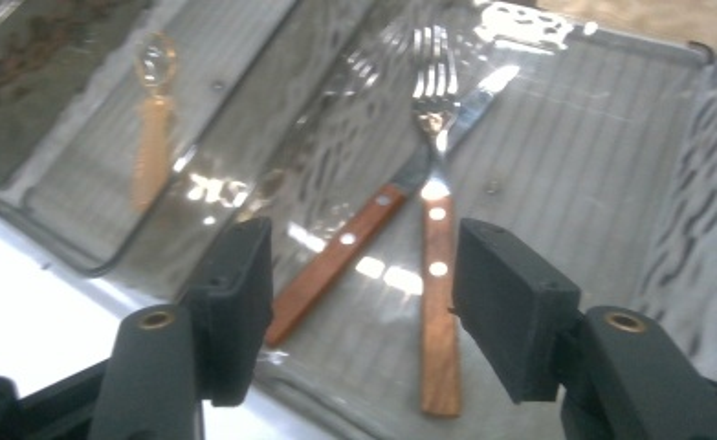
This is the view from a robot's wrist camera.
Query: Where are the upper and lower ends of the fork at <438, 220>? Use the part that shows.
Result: <435, 27> and <439, 414>
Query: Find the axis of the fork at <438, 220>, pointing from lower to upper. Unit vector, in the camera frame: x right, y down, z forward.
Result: (0.07, -0.90, 0.44)
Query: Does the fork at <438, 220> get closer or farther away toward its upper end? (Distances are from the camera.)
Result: Farther away
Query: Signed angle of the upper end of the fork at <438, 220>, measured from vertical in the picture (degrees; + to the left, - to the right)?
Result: 1
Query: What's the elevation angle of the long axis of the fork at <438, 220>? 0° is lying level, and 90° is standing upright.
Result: 4°
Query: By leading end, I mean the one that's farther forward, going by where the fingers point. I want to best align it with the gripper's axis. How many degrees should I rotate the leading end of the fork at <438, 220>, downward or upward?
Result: Turn it 46° downward
